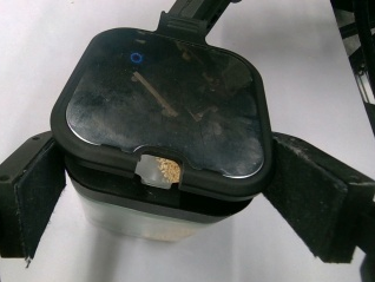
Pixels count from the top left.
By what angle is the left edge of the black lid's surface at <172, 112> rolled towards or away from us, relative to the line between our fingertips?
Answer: Towards us by 3 degrees.
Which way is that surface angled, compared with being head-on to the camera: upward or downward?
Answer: Upward.
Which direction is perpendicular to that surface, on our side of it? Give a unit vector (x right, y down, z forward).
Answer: x=0.23, y=-0.48, z=-0.85
